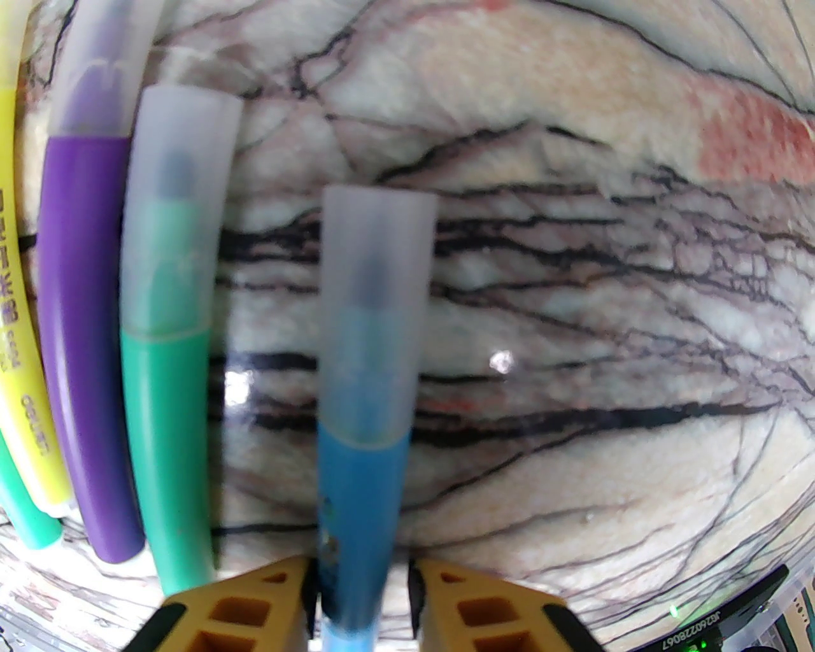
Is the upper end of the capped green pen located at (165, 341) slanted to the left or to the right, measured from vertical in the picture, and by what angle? 0 degrees
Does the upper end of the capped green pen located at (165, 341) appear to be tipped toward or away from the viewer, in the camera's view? toward
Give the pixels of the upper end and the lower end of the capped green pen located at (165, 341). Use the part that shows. (191, 86) and (193, 594)
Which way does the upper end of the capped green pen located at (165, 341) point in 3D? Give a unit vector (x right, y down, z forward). (0.19, -0.94, -0.29)
